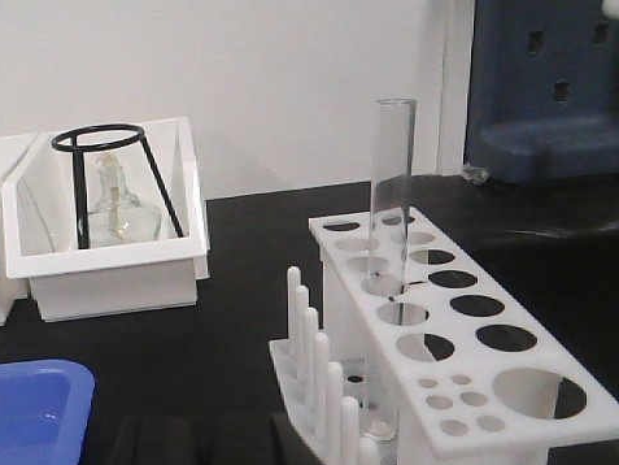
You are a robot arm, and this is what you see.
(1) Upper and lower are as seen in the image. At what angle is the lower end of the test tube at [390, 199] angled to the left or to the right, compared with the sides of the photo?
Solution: 4 degrees left
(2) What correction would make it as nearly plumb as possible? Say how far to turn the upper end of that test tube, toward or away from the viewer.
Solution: turn it 1 degree away from the viewer
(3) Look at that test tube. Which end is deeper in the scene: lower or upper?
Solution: lower
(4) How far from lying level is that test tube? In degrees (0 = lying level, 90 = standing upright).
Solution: 87 degrees
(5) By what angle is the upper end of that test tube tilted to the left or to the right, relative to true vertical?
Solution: 2 degrees right
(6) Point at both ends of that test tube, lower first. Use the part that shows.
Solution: [384, 295] and [397, 99]
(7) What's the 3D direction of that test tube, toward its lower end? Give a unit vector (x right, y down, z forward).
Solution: x=0.01, y=0.92, z=0.39
